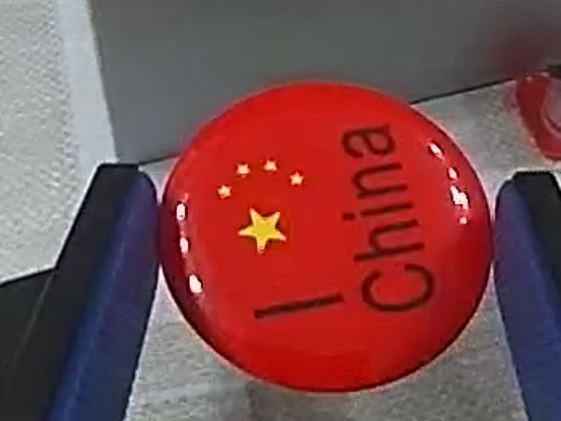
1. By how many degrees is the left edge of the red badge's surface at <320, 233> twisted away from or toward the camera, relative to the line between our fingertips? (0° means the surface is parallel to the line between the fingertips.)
1 deg toward.
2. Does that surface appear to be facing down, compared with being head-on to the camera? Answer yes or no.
No.
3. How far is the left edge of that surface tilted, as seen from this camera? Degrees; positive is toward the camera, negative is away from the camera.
2
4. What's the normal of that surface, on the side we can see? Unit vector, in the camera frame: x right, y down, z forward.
x=0.00, y=-0.41, z=-0.91
